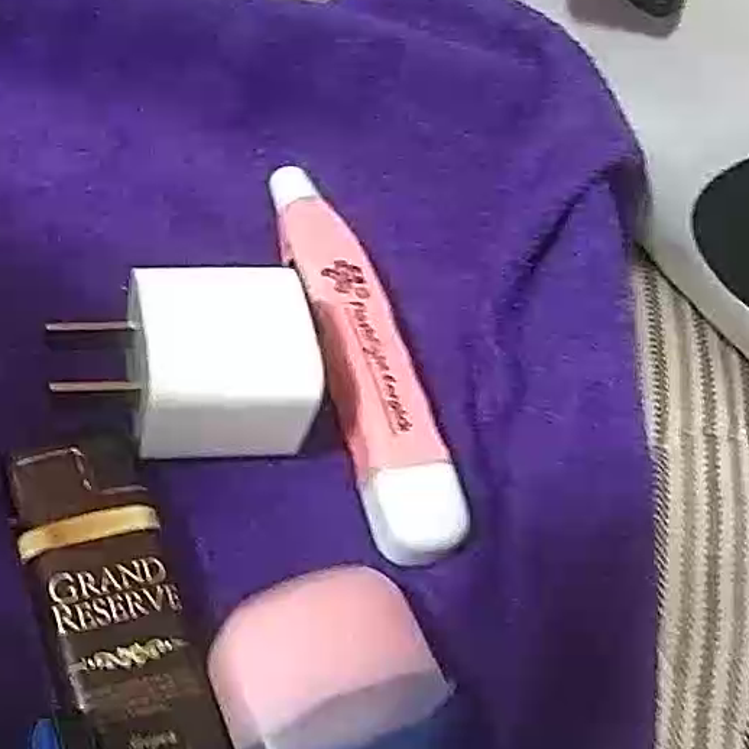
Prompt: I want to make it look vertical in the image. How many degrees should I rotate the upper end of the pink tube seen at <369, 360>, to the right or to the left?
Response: turn it 20° right

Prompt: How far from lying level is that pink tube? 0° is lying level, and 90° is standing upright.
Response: 3°

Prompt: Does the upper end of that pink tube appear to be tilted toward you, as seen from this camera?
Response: no

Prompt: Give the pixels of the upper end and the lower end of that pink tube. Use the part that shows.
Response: <288, 165> and <433, 560>

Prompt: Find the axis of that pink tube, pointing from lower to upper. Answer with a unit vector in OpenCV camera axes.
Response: (-0.30, -0.82, 0.49)

